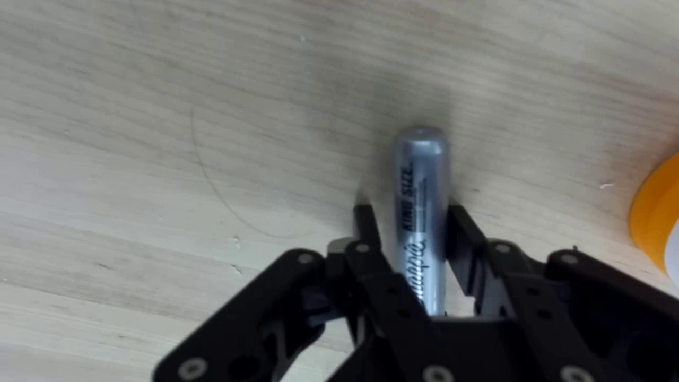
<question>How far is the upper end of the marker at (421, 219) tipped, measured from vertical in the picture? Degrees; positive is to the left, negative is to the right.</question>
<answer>2</answer>
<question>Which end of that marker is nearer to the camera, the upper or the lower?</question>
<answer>Upper</answer>
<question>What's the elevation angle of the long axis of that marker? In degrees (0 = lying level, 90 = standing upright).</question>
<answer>4 deg</answer>
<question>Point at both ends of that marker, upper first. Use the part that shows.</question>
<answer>(417, 126) and (425, 315)</answer>
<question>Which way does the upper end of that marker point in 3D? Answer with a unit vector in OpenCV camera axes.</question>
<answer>(-0.12, -0.91, -0.40)</answer>
